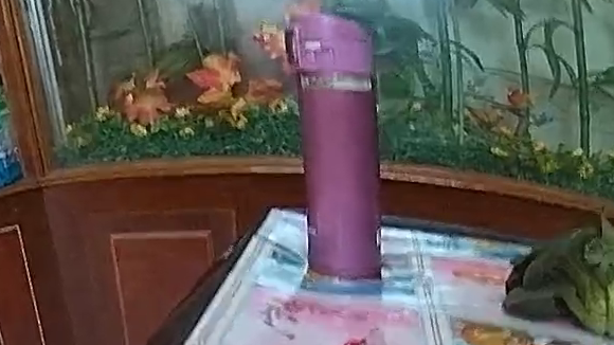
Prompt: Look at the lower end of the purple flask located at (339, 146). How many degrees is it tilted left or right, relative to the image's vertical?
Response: right by 3 degrees

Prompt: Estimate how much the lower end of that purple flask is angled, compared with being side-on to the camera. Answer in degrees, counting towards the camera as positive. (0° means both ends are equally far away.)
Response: -7

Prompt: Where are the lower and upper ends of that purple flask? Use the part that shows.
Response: (342, 280) and (328, 14)

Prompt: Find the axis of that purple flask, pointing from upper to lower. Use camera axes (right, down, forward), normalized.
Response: [0.01, 0.99, 0.16]

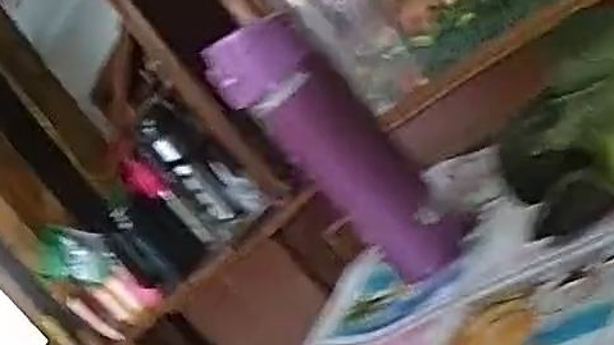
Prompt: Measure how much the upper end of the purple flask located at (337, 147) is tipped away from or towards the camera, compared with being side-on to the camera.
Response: towards by 5 degrees

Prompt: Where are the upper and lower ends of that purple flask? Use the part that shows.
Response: (229, 28) and (448, 265)

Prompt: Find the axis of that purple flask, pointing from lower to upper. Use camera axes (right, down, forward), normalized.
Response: [-0.69, -0.71, -0.08]

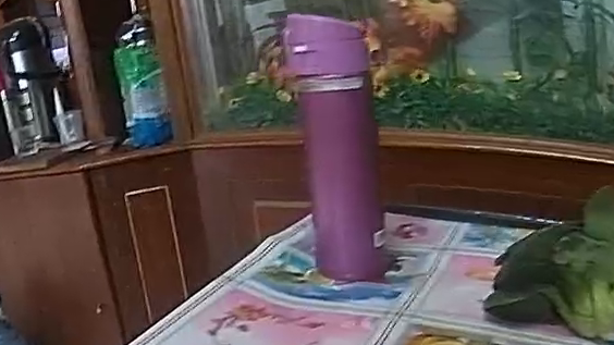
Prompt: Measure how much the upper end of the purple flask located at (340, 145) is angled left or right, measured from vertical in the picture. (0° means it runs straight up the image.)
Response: left by 5 degrees

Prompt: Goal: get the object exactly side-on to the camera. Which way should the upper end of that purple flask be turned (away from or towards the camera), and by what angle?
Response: turn it away from the camera by 11 degrees

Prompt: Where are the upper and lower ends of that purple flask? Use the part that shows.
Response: (326, 11) and (349, 281)

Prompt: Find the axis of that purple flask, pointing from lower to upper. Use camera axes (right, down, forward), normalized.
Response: [-0.07, -0.97, -0.22]

